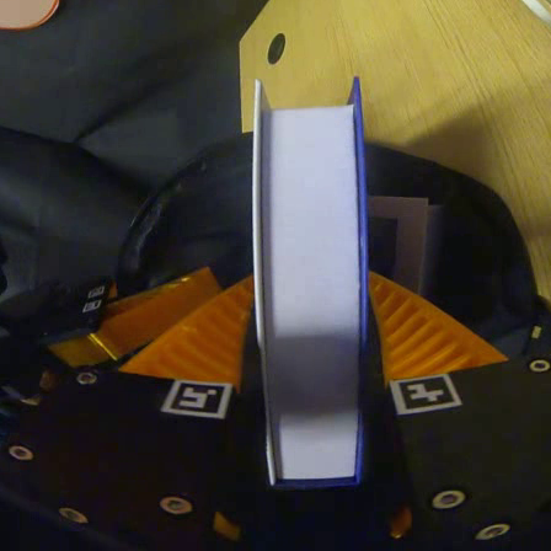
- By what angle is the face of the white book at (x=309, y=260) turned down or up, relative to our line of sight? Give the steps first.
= Normal (right, down, forward): [-0.10, 0.16, -0.98]
Result: 7 deg down
